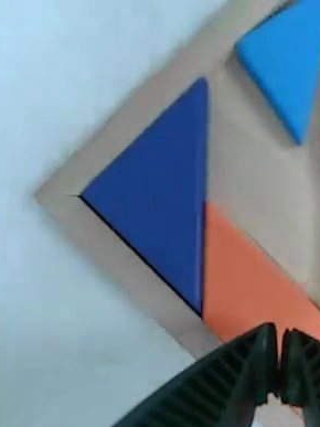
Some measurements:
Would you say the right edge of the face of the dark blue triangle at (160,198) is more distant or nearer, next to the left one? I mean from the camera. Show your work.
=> Normal (right, down, forward): [-0.23, -0.08, -0.97]
Result: Nearer.
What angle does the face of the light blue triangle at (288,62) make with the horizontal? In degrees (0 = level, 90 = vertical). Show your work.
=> Normal (right, down, forward): [-0.27, -0.07, -0.96]
Up: [-0.22, -0.08, -0.97]
Result: 3 degrees.
